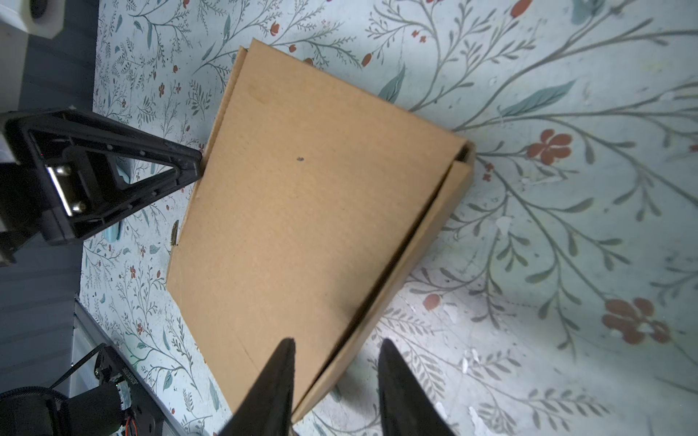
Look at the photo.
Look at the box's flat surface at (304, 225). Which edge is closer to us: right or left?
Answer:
Right.
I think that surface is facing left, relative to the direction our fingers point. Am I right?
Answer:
Yes.
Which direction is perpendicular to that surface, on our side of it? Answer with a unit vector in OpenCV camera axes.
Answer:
(-0.51, -0.01, -0.86)
